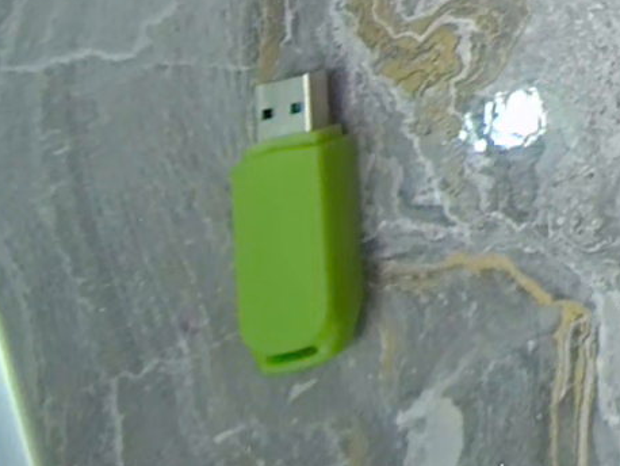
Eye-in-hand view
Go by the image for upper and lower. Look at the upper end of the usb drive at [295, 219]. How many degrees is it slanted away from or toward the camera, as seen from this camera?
4 degrees toward
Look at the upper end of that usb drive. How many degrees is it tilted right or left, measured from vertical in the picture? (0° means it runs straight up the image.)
2 degrees left
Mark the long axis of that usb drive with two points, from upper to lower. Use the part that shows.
[291, 76] and [300, 370]
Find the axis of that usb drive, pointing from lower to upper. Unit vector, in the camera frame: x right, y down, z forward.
(-0.18, -0.98, -0.08)
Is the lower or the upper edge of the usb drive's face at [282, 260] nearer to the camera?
upper
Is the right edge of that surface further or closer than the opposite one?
closer
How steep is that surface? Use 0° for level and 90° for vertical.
1 degree
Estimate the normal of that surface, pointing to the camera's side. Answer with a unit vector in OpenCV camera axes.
(-0.67, 0.22, -0.71)
